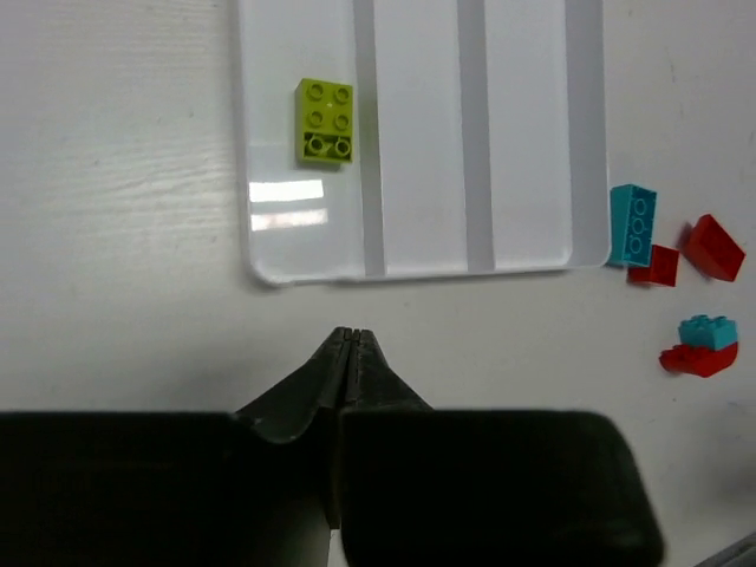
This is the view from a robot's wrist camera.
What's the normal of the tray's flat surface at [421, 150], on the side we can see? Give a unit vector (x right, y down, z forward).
[0.40, 0.02, -0.92]

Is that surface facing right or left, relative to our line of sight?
right

